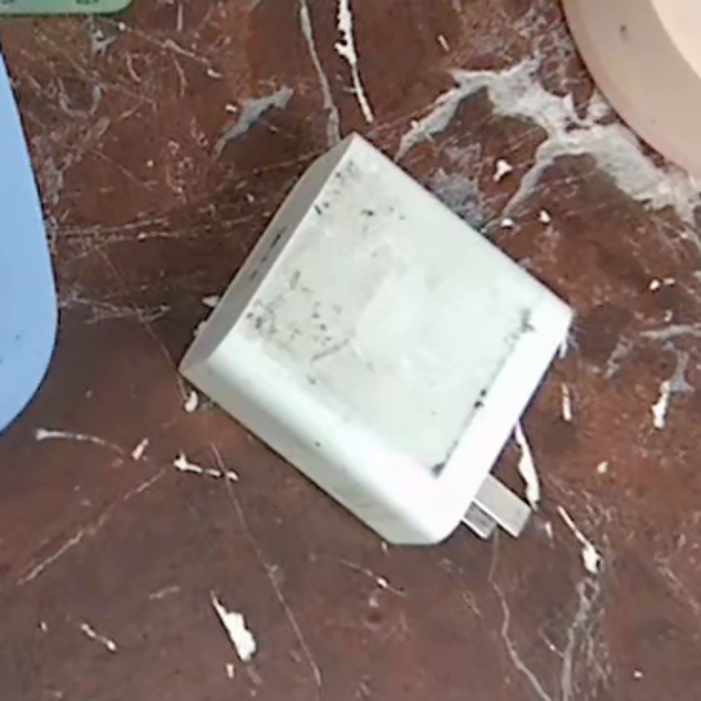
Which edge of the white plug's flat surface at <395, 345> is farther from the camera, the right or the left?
the right edge
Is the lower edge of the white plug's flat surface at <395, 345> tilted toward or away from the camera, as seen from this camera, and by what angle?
toward the camera by 8 deg
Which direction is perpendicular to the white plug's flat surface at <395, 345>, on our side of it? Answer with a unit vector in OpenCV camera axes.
[0.37, -0.13, -0.92]
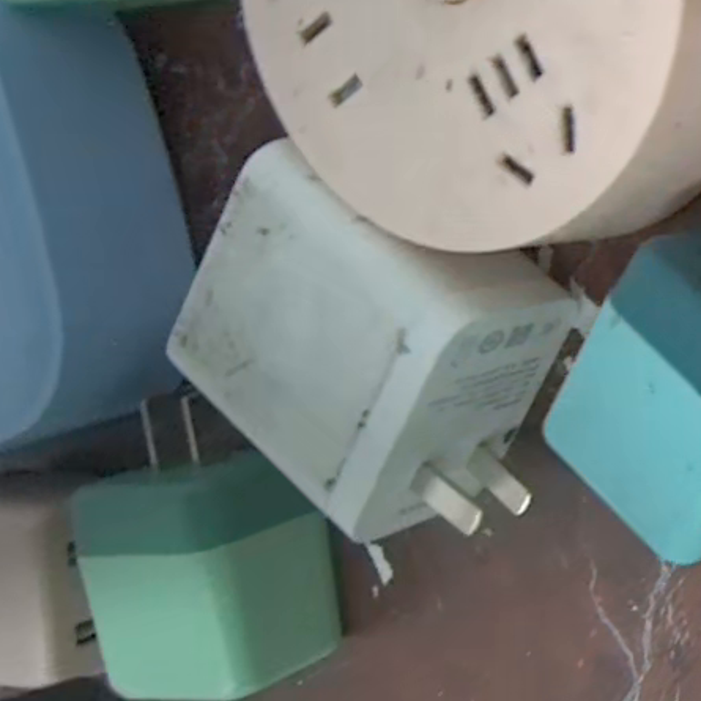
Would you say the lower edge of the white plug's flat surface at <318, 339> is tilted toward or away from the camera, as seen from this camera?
away from the camera
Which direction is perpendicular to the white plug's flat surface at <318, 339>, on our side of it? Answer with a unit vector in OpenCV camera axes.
[-0.78, 0.16, -0.61]
